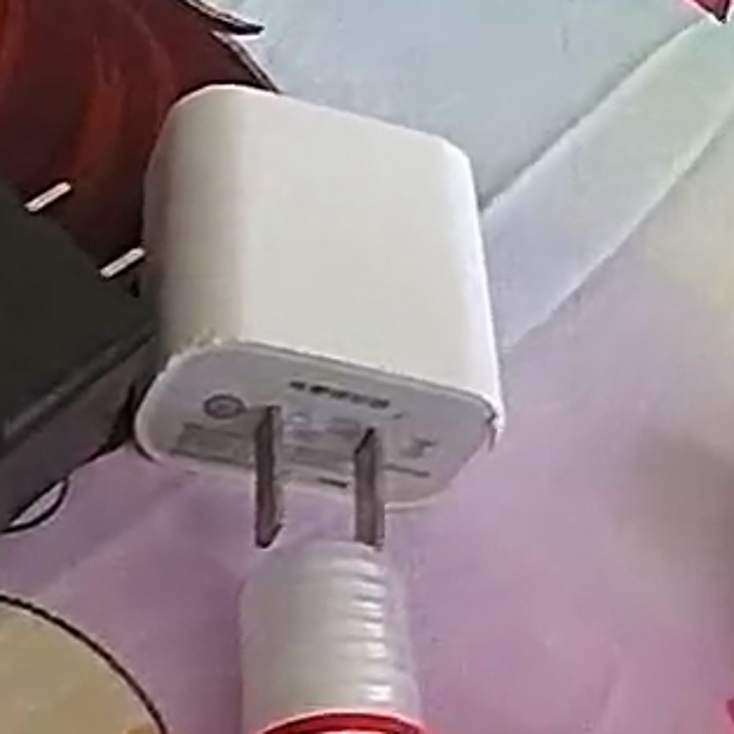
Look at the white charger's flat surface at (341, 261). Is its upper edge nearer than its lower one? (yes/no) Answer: No
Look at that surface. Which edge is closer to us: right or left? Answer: Left
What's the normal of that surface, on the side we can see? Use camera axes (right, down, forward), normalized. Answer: [0.37, -0.55, -0.75]
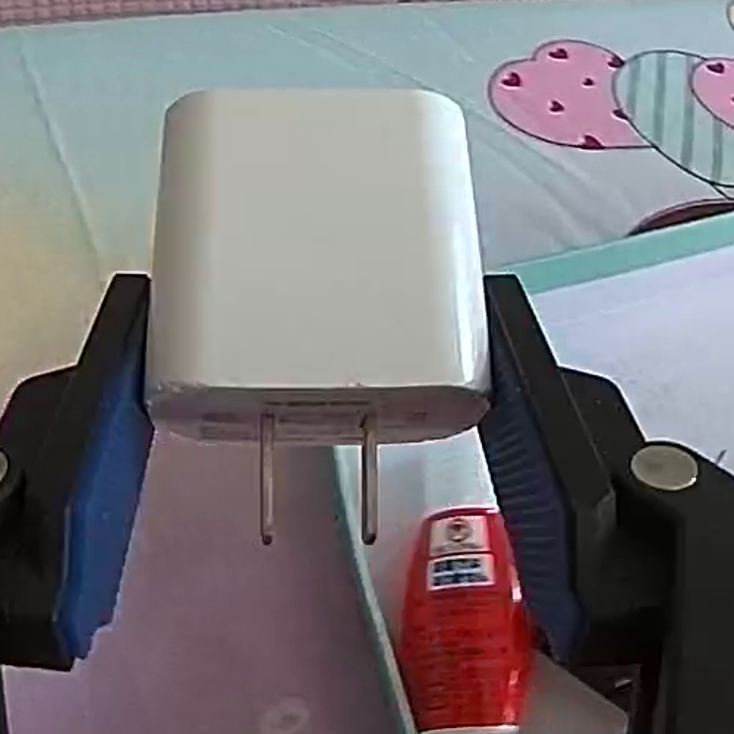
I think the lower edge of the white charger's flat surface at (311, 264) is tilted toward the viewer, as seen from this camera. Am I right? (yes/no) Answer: Yes
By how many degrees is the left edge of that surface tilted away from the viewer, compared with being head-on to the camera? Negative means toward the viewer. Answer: -4
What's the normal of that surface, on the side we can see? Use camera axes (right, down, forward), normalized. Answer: [0.12, -0.28, -0.95]
